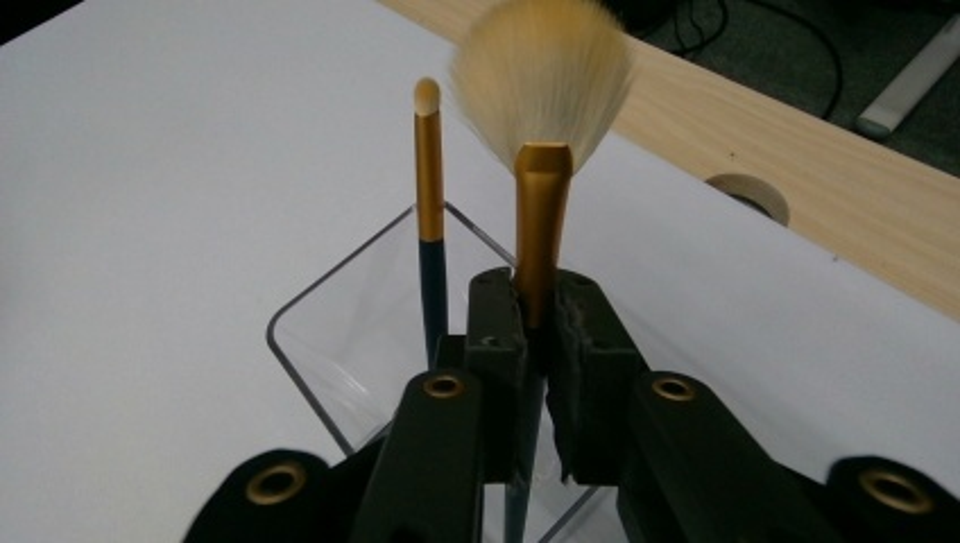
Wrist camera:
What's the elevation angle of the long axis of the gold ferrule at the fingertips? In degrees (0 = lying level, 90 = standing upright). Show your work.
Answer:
Ends: upper (x=548, y=142); lower (x=529, y=327)
Axis, lower to upper (right, down, forward): [0.05, -0.92, -0.39]
Up: [-0.15, -0.49, -0.86]
Result: 52 degrees
